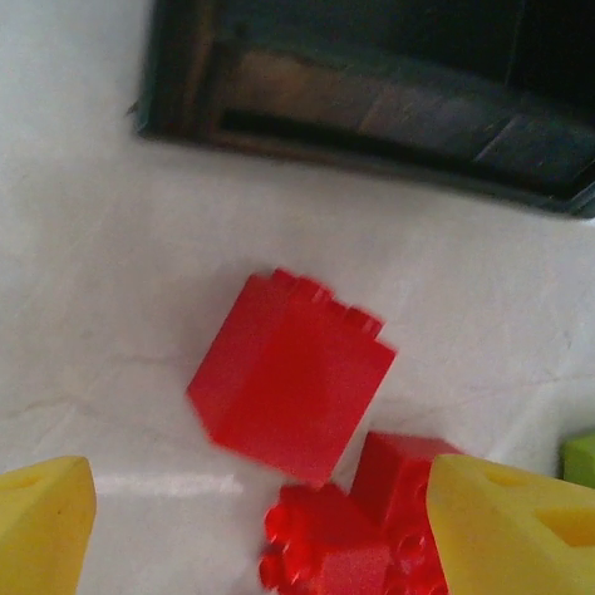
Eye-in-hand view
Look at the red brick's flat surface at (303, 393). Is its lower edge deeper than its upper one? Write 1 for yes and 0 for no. 1
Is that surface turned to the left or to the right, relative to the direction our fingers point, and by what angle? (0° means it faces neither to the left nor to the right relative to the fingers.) 17 deg right
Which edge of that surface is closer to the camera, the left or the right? left
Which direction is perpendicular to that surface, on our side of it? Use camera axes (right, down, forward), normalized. x=0.36, y=0.16, z=-0.92
